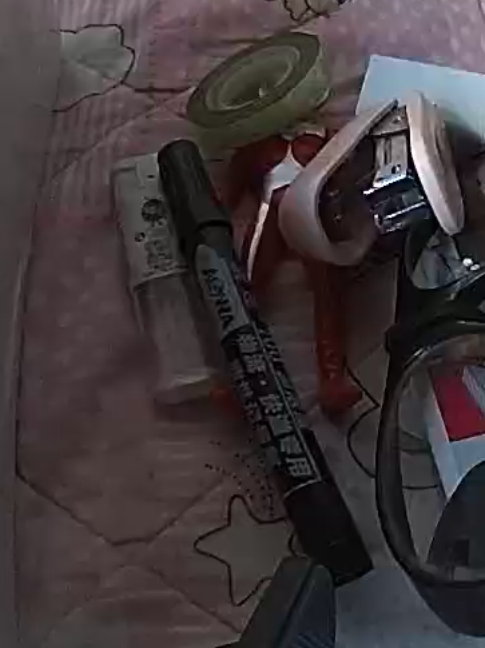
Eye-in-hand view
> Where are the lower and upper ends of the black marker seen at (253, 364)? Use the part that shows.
(349, 582) and (171, 142)
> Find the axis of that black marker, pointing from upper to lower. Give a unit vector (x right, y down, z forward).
x=0.33, y=0.81, z=-0.48
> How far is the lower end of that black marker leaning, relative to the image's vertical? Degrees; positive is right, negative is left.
22
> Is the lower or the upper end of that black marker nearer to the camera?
Lower
